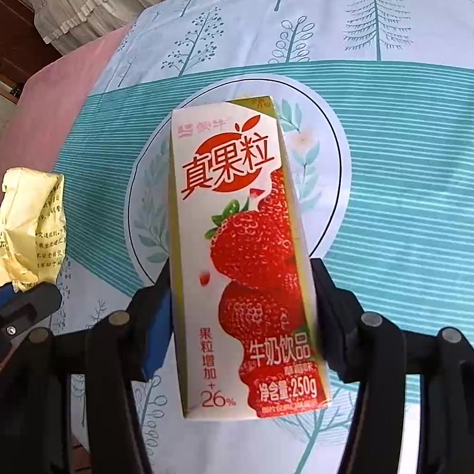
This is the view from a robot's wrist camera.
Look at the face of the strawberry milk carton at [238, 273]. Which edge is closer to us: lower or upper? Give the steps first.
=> Normal (right, down, forward): [-0.12, -0.30, -0.95]
Result: Lower.
